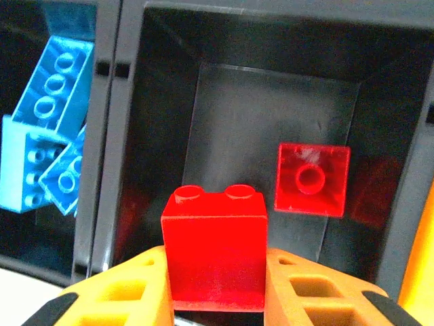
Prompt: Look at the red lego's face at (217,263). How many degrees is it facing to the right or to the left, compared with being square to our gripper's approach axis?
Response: 4° to the left

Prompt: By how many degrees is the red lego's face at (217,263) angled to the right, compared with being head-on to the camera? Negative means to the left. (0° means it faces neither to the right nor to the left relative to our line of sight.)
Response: -5

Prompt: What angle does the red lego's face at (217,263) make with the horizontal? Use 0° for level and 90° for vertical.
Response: 16°

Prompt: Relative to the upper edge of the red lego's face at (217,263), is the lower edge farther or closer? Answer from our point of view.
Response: Farther

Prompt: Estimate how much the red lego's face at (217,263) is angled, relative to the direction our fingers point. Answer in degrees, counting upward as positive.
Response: 7

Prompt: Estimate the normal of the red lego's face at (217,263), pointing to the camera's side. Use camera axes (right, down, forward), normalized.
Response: [-0.06, 0.33, -0.94]

